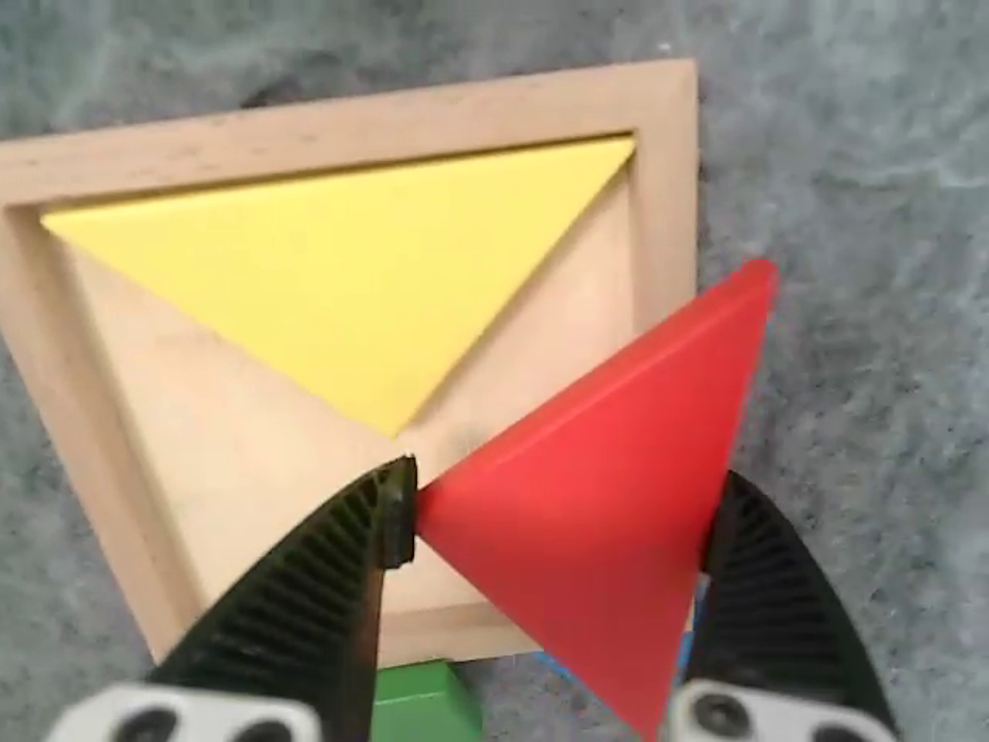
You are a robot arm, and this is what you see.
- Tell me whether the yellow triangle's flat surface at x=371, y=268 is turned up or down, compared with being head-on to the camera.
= down
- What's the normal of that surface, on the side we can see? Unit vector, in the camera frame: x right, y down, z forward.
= [0.09, 0.42, -0.90]
